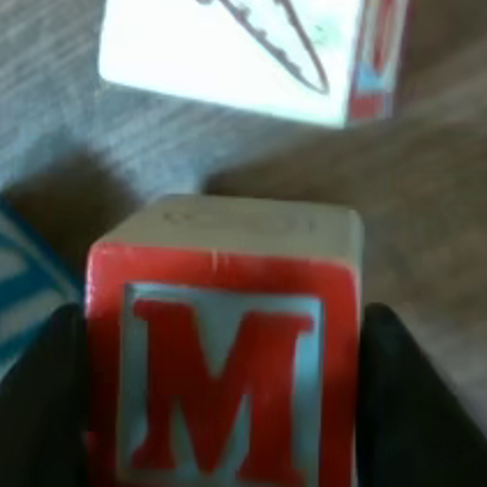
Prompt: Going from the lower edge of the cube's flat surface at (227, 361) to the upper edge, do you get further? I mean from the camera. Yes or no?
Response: No.

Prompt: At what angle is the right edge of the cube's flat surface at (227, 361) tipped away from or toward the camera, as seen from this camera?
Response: 9° toward the camera.

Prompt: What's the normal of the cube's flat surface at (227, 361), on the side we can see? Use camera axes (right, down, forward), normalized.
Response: x=-0.13, y=0.21, z=-0.97

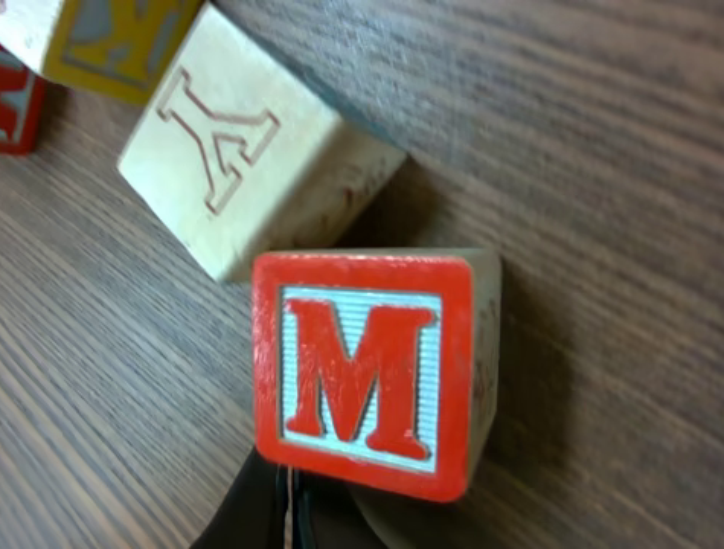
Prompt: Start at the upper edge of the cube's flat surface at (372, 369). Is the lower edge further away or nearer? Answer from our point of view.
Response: Further away.

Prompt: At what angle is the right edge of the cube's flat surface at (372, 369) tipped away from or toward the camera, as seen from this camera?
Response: 19° toward the camera.

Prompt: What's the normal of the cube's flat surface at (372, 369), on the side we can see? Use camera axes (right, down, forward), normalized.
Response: x=-0.34, y=0.09, z=-0.94

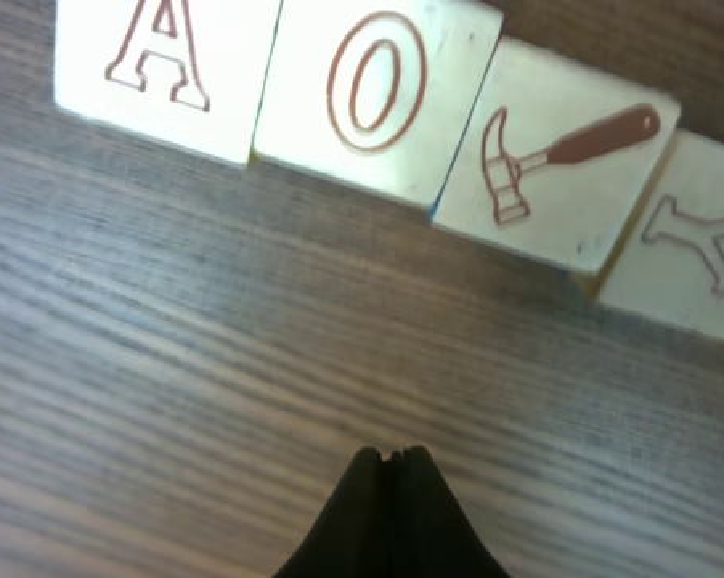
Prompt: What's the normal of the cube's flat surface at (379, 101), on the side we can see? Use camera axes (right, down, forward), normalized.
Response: x=-0.06, y=0.42, z=-0.91

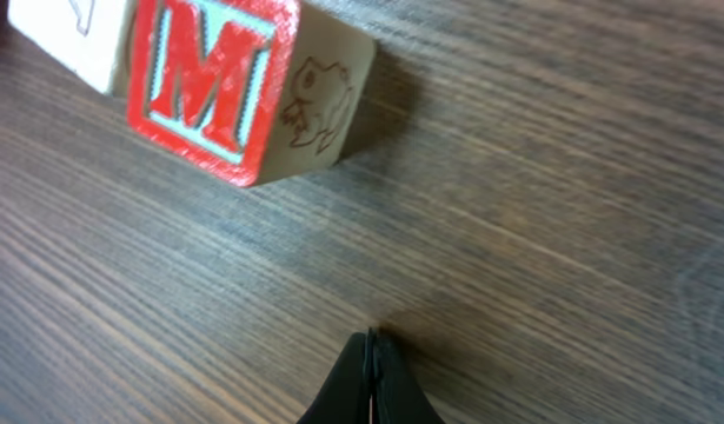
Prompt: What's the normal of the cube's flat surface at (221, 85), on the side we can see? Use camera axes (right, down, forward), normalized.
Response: x=-0.38, y=0.23, z=-0.90

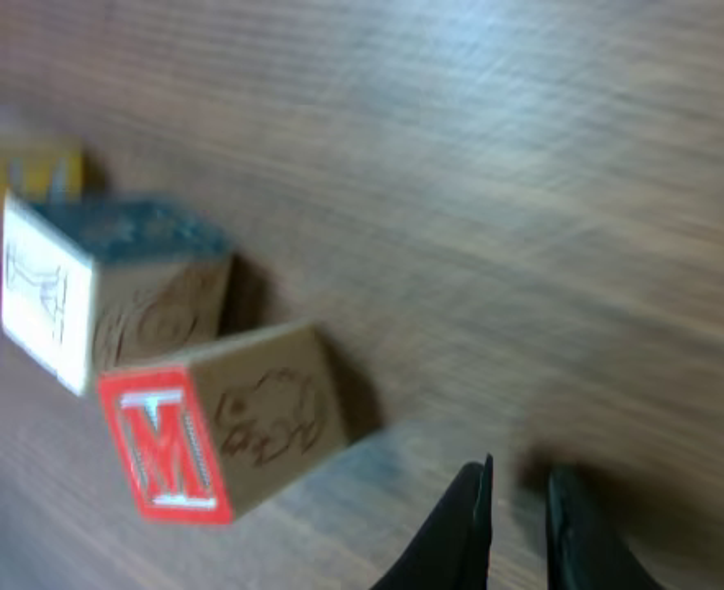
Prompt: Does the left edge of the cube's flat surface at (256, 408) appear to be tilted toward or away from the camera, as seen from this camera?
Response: Toward the camera.

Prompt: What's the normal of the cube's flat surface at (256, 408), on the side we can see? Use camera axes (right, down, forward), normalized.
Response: x=0.76, y=-0.17, z=-0.63

